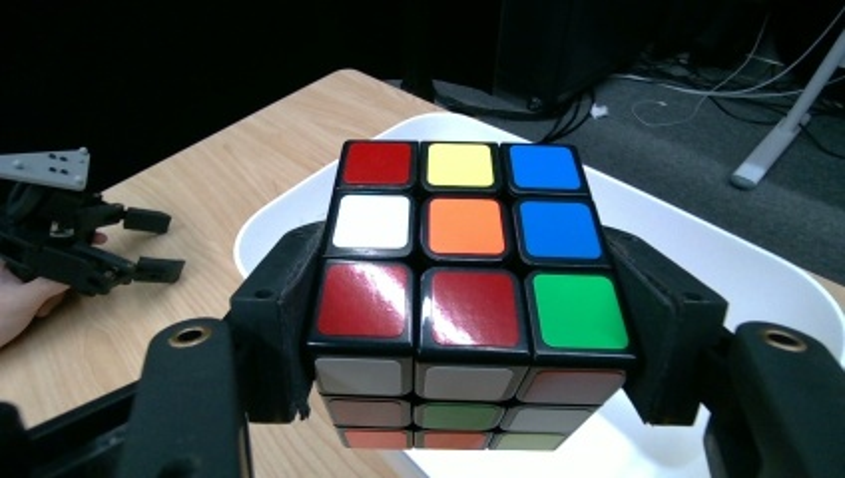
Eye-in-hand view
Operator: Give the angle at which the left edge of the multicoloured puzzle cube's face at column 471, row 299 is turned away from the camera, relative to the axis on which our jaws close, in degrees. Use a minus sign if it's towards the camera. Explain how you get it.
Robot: Normal (right, down, forward): [0.02, -0.60, -0.80]
Line between the fingertips: [1.00, 0.01, 0.01]
Result: -1
